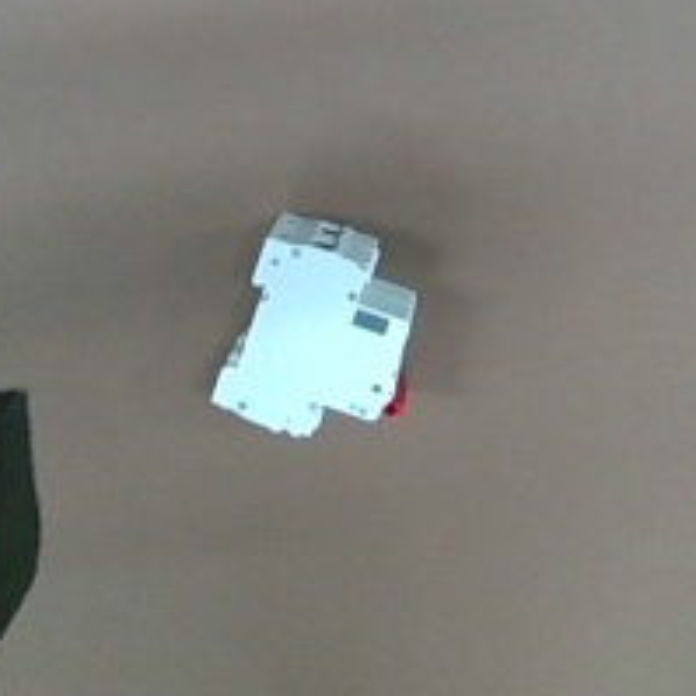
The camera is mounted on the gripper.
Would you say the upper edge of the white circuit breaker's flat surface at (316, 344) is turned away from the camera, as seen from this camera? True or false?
false
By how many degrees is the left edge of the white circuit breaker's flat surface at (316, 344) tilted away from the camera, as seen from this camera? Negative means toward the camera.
8
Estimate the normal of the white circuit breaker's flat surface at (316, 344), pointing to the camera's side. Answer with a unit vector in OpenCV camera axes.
[-0.11, 0.35, -0.93]
